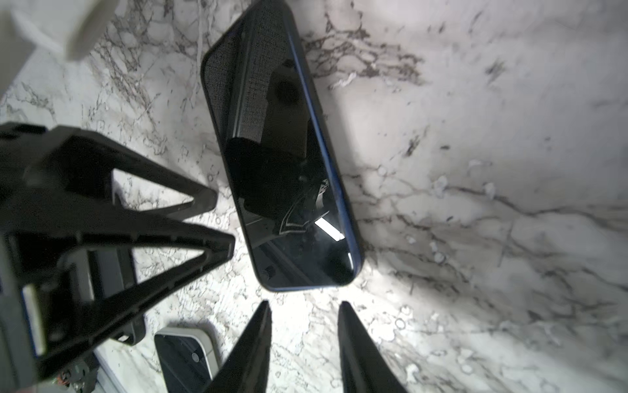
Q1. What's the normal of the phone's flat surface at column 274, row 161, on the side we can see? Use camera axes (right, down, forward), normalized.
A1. (-0.46, 0.14, -0.88)

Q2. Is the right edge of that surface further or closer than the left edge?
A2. closer

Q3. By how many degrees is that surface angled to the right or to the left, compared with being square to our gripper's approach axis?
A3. to the left by 32°

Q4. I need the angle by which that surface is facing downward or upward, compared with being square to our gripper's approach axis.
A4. upward by 19°

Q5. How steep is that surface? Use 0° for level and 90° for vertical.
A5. 5°

